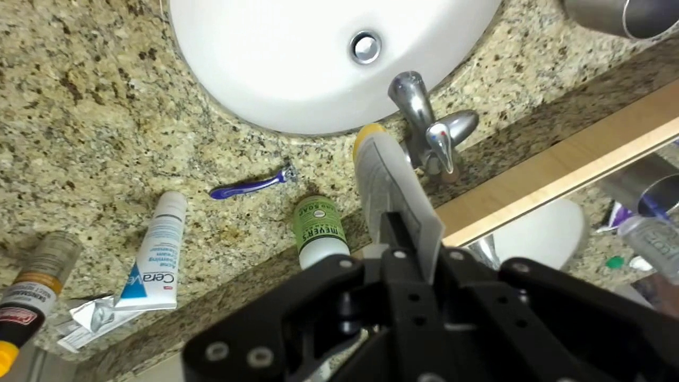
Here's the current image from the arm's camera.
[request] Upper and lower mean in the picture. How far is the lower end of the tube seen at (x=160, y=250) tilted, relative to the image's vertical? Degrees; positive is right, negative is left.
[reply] -15
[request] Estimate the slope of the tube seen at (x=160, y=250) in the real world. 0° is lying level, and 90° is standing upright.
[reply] 89 deg
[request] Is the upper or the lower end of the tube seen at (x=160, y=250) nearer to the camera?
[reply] lower
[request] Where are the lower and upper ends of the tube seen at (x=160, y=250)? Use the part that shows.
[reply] (x=143, y=313) and (x=176, y=191)
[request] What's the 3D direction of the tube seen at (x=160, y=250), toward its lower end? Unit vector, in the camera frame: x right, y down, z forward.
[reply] [0.17, 0.59, -0.79]
